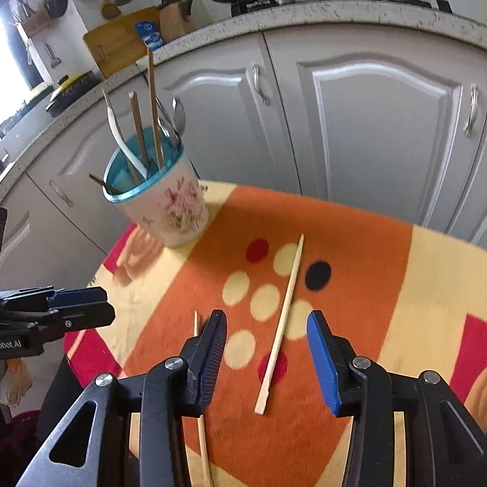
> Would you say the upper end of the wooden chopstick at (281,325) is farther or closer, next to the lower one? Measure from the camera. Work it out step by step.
Ends: upper (302,234); lower (257,414)
Axis, lower to upper (right, down, forward): x=0.30, y=-0.81, z=0.50
Result: farther
